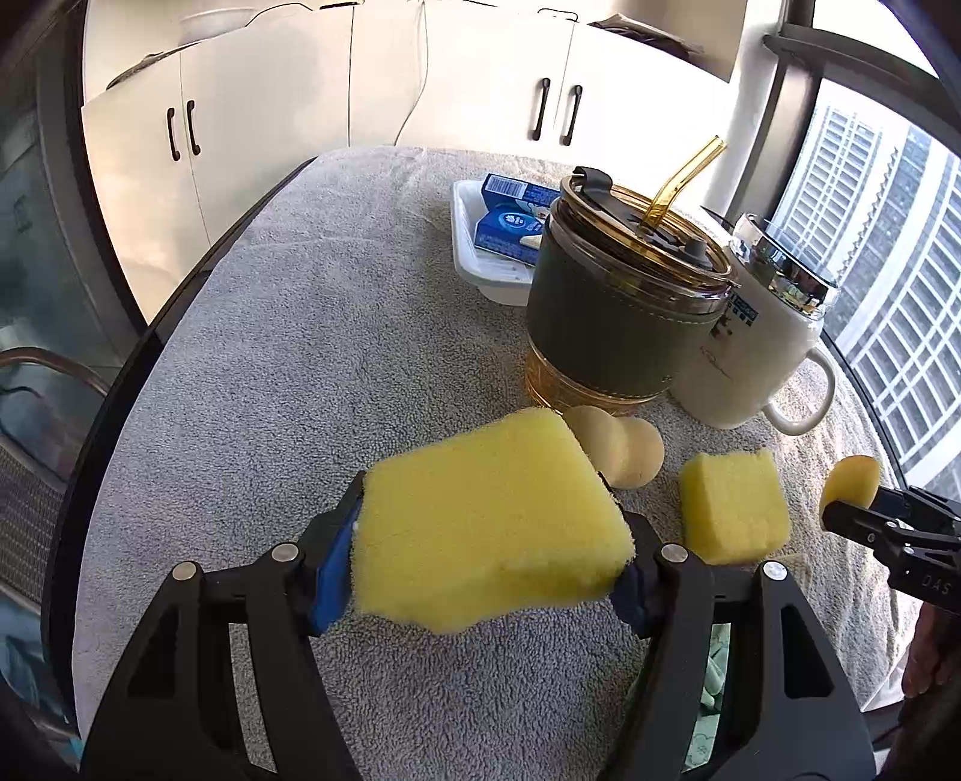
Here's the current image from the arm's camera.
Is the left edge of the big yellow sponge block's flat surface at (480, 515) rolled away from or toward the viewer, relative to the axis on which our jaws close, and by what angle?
away by 11°

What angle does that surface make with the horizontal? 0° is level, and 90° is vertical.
21°

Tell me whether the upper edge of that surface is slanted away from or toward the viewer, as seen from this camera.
away

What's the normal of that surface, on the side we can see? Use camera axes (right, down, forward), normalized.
x=-0.17, y=-0.78, z=-0.60

